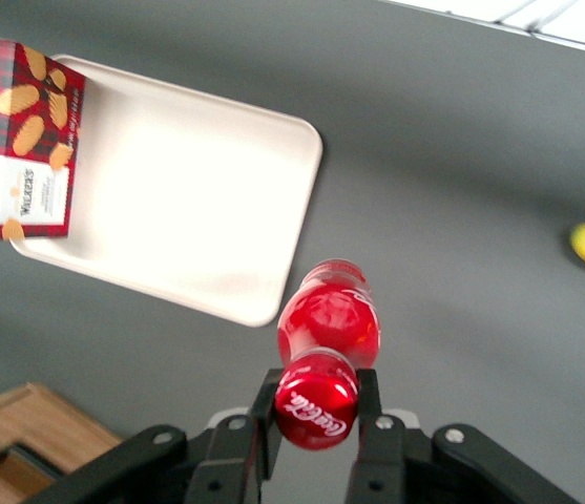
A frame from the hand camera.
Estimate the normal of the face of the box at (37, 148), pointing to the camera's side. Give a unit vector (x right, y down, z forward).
(0.97, 0.19, -0.14)
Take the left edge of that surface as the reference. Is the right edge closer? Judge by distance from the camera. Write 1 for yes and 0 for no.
0
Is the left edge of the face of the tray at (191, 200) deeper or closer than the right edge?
deeper
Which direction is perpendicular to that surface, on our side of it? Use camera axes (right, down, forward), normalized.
(-0.18, 0.07, -0.98)
